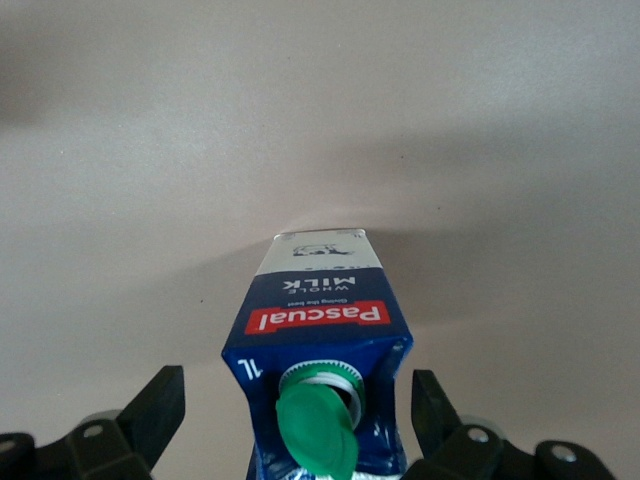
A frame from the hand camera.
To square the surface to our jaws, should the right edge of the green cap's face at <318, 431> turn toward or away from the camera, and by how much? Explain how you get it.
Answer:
Normal (right, down, forward): x=-0.44, y=-0.03, z=-0.90
Line between the fingertips: x=1.00, y=-0.02, z=-0.01
Result: Turn it away from the camera by 25 degrees
